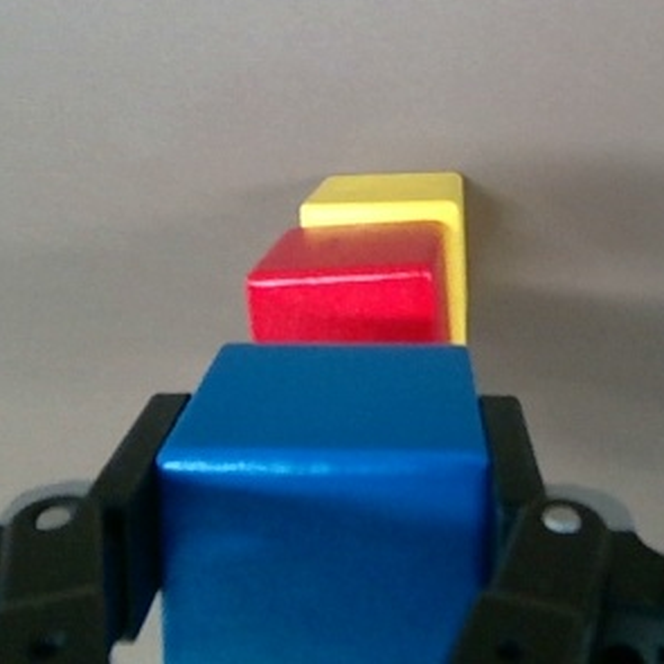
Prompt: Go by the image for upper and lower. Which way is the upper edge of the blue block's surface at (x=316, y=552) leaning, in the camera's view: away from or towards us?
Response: towards

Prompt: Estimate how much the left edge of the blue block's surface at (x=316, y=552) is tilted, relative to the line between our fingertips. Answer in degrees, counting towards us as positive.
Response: -1

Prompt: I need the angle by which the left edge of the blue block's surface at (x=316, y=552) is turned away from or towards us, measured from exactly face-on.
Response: away by 6°

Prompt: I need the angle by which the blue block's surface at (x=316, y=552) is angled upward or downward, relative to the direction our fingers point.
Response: up by 1°

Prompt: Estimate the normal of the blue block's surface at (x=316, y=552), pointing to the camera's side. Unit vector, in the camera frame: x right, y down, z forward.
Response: [-0.08, 0.32, -0.94]

